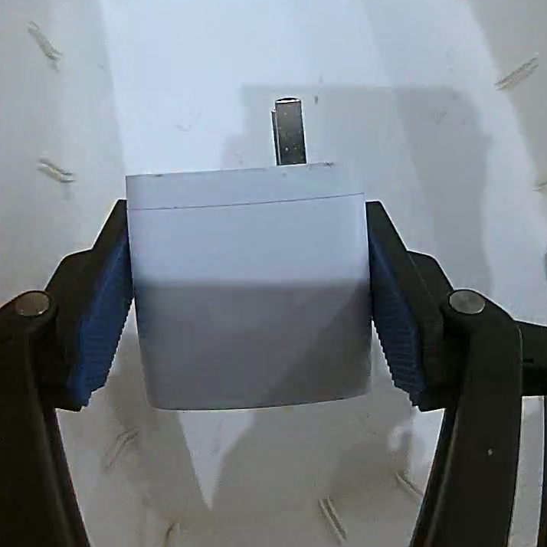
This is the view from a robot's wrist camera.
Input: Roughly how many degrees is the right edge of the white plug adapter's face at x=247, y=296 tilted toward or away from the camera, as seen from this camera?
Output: 0°
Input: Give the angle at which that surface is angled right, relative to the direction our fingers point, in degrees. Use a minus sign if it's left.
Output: -2
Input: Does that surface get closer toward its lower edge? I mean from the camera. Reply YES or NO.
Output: NO
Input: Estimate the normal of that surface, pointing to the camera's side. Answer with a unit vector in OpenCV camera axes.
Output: x=0.05, y=0.09, z=-0.99
